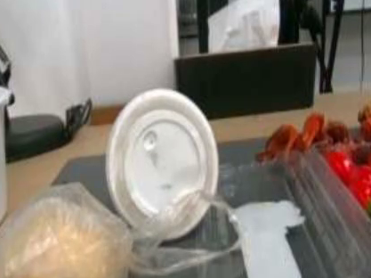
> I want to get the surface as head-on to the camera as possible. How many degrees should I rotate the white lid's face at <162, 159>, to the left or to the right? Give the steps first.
Normal (right, down, forward): [0.19, -0.17, -0.97]
Result: turn it 8 degrees to the left
